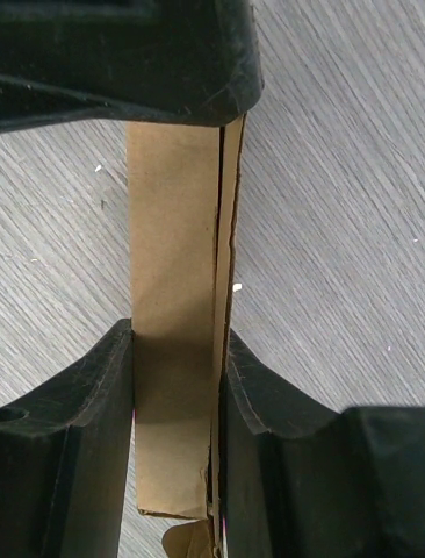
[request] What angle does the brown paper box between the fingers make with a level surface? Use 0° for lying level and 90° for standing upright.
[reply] 1 degree
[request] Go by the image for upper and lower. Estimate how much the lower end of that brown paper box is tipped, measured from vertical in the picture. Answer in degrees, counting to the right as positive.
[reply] -3
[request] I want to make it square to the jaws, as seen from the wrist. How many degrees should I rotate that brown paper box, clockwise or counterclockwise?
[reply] turn it 3 degrees CCW
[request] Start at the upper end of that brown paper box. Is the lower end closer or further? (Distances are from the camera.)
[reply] further
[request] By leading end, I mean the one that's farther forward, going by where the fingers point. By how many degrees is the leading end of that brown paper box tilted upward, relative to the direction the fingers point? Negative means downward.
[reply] 57
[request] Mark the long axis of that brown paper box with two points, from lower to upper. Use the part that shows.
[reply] (168, 518) and (190, 116)
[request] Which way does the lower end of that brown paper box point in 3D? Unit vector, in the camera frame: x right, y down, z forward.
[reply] (-0.07, 0.96, 0.28)
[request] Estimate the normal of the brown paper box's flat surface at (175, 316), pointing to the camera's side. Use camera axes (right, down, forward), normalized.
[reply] (-0.06, 0.28, -0.96)
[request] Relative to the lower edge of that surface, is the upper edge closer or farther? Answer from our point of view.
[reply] closer
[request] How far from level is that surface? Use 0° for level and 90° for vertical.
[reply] 9 degrees
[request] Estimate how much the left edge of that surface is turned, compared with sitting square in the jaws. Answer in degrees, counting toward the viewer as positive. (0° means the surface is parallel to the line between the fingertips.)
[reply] -7
